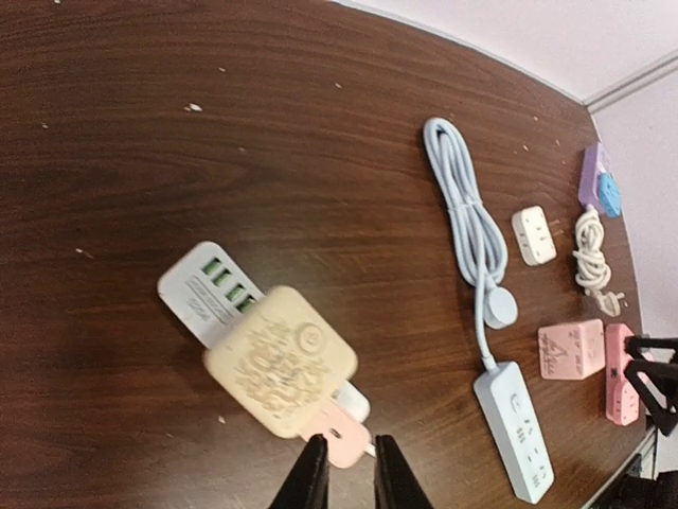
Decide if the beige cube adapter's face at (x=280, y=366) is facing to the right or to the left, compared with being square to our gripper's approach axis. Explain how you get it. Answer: Normal (right, down, forward): (0.40, -0.24, -0.88)
Fingers: (0.03, -0.39, 0.92)
Result: right
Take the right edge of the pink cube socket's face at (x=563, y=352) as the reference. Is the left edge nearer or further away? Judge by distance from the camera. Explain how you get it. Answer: Normal (right, down, forward): (-0.92, -0.01, -0.39)
Result: further away
